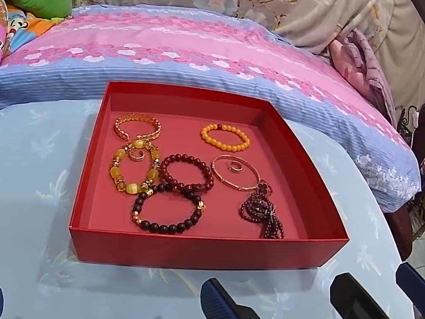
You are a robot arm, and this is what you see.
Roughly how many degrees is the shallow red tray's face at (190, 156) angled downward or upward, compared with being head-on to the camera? 51° up
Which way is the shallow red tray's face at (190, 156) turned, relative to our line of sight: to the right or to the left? right
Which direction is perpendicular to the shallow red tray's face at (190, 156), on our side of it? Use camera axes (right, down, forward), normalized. (0.26, -0.75, -0.60)
